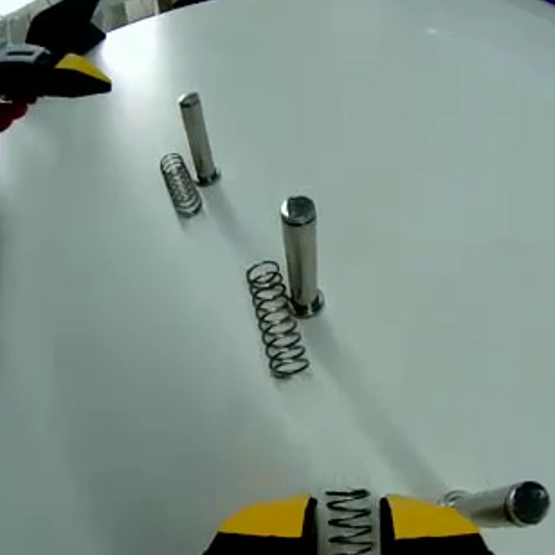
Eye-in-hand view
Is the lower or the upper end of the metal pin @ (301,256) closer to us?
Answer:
The upper end
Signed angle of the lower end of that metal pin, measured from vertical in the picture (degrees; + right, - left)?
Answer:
4
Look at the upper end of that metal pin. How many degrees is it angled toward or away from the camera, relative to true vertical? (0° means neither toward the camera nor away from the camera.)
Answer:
1 deg toward the camera
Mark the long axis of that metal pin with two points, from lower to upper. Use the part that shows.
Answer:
(306,316) and (297,196)
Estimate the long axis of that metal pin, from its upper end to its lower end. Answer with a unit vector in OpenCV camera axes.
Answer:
(0.10, 0.58, 0.80)
